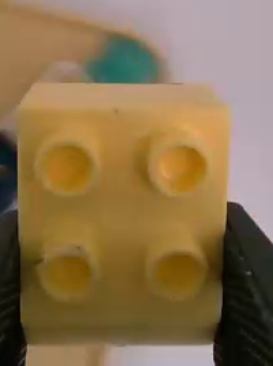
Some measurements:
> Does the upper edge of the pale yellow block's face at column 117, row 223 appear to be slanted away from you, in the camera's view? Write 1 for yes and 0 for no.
0
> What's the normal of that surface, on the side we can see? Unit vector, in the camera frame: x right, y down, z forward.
[0.02, 0.30, -0.95]
